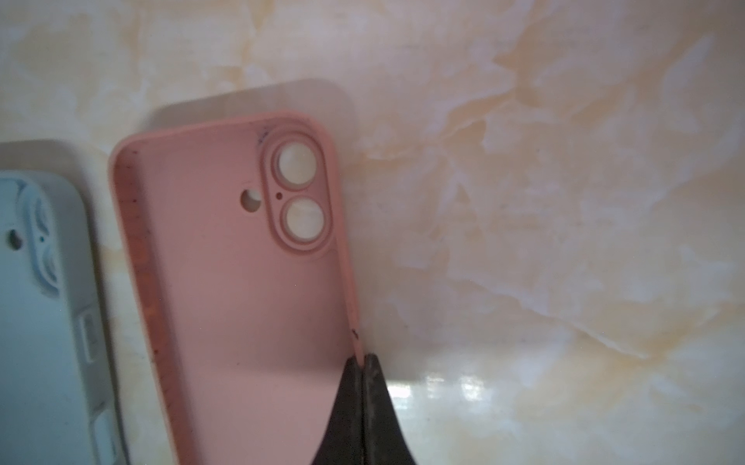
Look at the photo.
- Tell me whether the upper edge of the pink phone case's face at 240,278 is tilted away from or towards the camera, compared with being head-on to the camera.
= Towards the camera
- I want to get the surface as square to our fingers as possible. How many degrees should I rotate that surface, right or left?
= Turn it 5 degrees right
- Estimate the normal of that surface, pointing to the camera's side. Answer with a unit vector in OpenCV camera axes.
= (-0.03, 0.17, -0.98)
